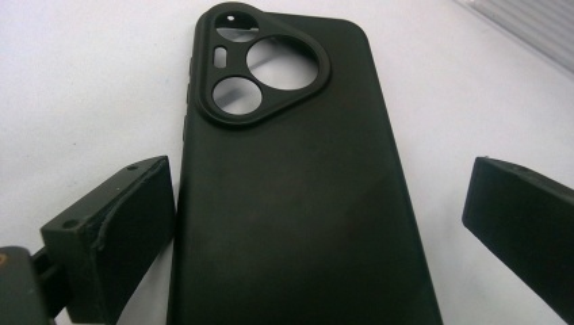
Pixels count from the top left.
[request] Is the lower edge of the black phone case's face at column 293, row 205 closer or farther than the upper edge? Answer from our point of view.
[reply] closer
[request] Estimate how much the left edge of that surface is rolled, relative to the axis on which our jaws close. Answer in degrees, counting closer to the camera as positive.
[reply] 8
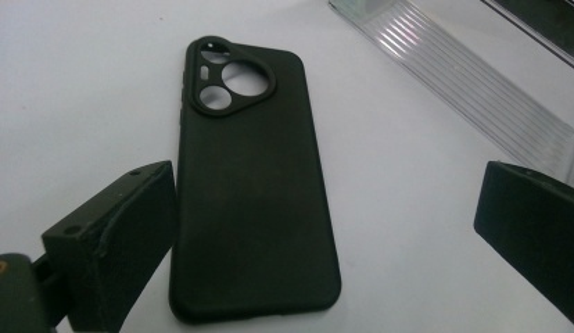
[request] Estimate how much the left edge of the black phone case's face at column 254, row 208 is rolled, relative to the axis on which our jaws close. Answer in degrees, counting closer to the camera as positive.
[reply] 16
